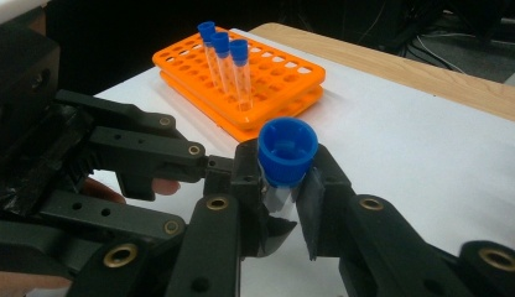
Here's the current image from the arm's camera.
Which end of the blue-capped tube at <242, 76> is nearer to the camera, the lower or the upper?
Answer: The upper end.
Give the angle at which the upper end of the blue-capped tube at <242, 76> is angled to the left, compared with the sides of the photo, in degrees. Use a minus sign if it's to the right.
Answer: 6
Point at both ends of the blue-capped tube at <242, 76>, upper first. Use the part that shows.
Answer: <238, 39> and <245, 110>
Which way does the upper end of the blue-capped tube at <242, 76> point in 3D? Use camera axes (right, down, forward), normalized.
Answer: (-0.05, -0.68, -0.73)
